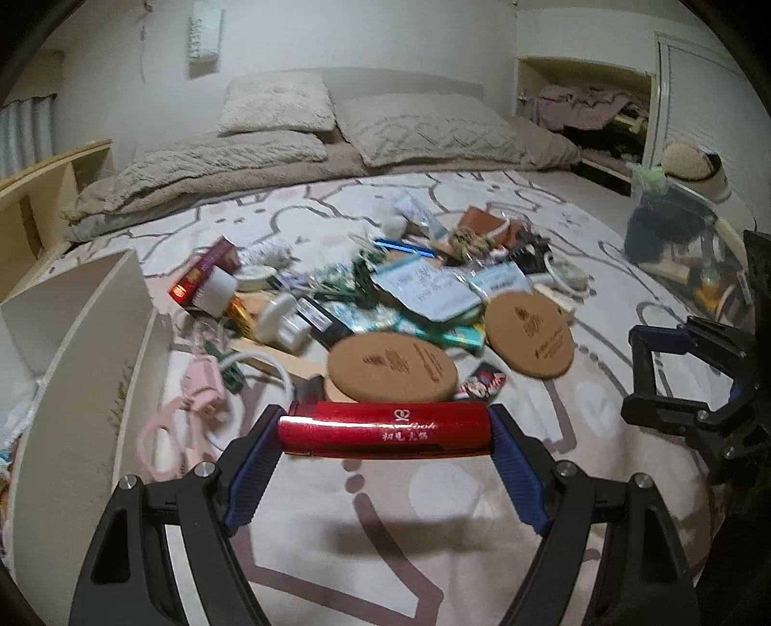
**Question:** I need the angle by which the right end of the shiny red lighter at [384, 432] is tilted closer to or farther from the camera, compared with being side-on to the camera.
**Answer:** 0 degrees.

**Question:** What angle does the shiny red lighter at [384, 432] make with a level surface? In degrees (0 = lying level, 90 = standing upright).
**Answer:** 1 degree.

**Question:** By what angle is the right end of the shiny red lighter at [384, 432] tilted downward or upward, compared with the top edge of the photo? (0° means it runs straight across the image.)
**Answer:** 0 degrees.

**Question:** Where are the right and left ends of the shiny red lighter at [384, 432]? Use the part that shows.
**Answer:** [490, 428] and [278, 426]

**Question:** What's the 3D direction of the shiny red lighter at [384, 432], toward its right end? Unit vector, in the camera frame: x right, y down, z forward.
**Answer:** x=1.00, y=0.01, z=0.00

